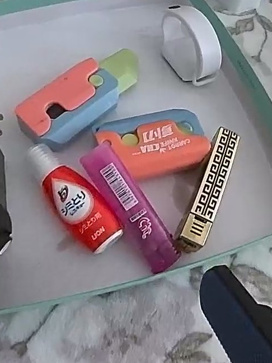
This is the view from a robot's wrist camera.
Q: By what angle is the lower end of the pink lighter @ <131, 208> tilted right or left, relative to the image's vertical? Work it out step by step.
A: Ends: lower <168, 268>; upper <93, 149>
Result: right by 32°
